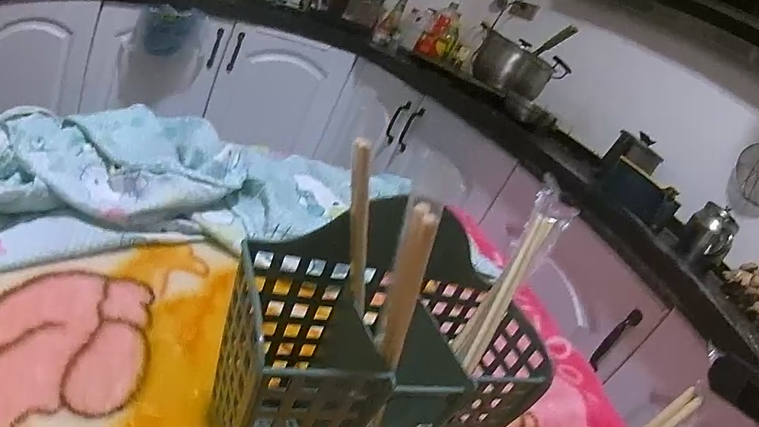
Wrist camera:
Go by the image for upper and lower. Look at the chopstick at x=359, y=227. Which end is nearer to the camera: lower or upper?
upper

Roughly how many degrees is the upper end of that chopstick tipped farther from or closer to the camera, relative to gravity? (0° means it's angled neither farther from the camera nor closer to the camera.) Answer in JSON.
{"direction": "closer", "degrees": 4}

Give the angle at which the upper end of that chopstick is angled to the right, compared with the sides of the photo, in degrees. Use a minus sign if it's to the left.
1

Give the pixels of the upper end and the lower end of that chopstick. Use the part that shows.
x=361, y=138 and x=357, y=317

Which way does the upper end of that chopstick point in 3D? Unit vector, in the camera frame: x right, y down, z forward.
[0.05, -0.91, -0.42]

